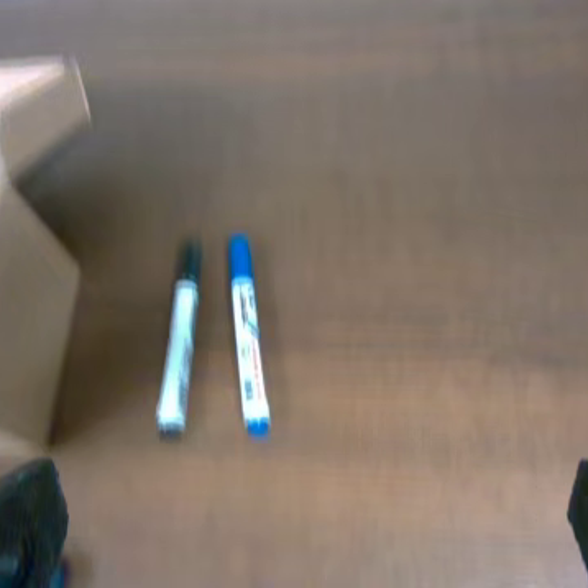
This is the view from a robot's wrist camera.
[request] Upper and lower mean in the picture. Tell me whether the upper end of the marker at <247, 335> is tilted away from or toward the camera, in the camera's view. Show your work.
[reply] Ends: upper <237, 235>; lower <256, 438>
Axis, lower to upper (right, down, forward): [-0.13, -0.86, 0.49]
Result: away
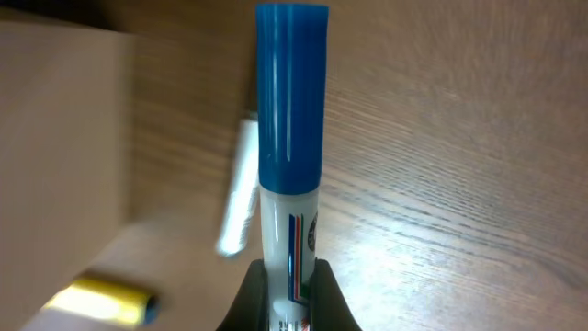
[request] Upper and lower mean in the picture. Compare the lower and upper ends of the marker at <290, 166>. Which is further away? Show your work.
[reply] Ends: upper <292, 4>; lower <289, 330>
Axis, lower to upper (right, down, forward): [0.01, -0.93, -0.36]
Result: lower
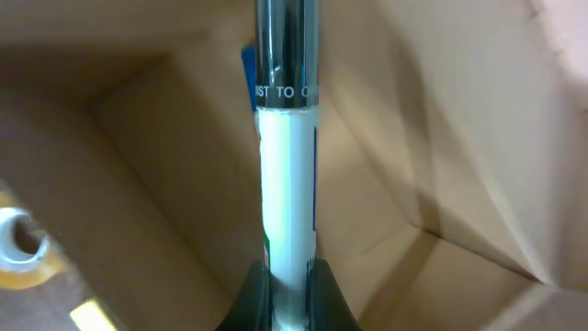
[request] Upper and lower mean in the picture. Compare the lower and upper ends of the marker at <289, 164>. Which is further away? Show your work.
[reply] Ends: upper <290, 0>; lower <289, 329>
Axis, lower to upper (right, down, forward): [0.01, -0.97, -0.25]
Result: lower
